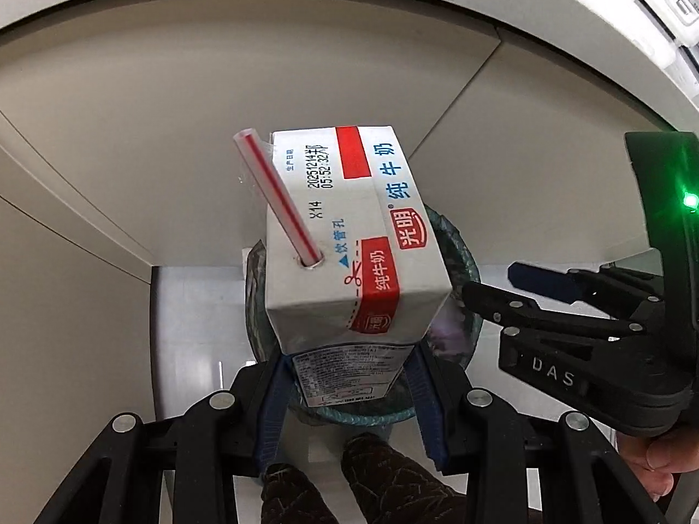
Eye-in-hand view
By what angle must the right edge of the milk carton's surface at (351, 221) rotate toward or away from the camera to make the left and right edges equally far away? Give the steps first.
Normal (right, down, forward): [0.03, -0.54, -0.84]
Result: turn it 3° toward the camera
